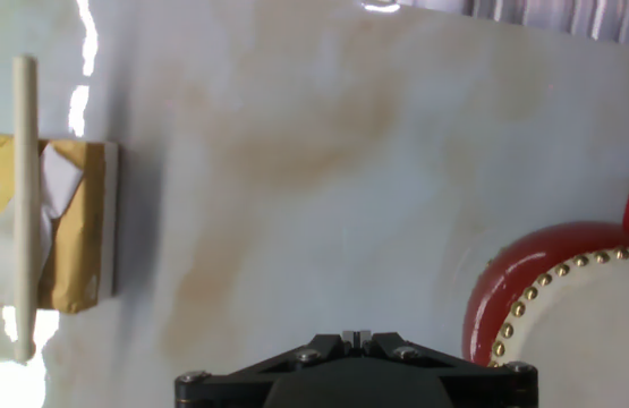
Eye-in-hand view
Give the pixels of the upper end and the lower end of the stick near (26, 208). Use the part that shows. (26, 55) and (27, 361)
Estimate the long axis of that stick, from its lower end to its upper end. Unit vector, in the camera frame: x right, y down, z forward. x=0.03, y=-1.00, z=-0.07
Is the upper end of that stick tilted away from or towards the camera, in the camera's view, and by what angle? Towards the camera by 5°.
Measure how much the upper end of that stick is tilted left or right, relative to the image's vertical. 0°.
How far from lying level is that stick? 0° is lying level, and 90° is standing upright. 2°.
